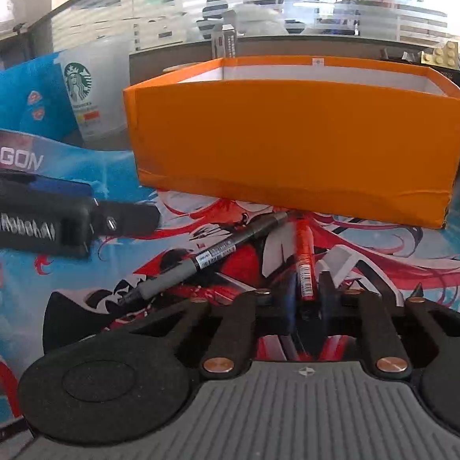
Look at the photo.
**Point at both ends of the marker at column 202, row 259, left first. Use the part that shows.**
column 119, row 306 and column 287, row 213

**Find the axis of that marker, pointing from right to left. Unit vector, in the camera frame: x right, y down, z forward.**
x=-0.83, y=0.43, z=-0.36

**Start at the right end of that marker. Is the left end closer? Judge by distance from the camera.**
yes

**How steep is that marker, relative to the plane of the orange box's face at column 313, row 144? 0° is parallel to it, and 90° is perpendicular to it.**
60°

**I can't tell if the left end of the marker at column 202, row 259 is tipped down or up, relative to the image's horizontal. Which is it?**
down

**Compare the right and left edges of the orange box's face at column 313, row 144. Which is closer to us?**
right

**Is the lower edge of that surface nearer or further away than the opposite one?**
further away

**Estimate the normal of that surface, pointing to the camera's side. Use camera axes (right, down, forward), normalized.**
x=-0.44, y=0.59, z=-0.67

